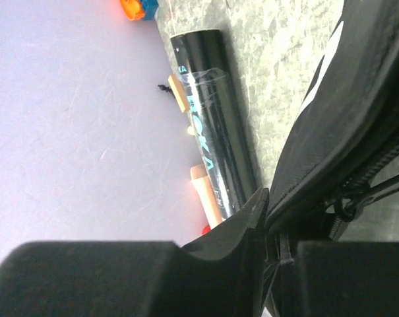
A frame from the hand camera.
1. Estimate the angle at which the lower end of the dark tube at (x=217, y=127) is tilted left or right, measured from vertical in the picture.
16 degrees right.
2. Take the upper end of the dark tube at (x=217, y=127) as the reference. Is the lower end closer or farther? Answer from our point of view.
Farther.
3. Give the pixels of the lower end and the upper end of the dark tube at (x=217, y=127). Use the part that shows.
(x=242, y=213) and (x=191, y=32)
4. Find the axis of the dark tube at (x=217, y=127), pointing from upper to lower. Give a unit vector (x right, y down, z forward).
(0.28, 0.92, 0.28)
